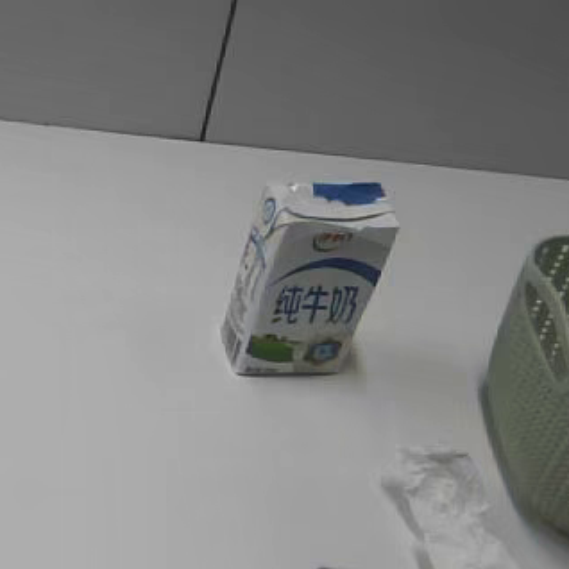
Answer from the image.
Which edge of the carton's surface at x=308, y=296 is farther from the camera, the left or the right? right
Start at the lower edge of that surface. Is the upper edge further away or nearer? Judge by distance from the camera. nearer
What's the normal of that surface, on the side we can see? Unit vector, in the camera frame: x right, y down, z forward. (0.27, 0.61, -0.74)
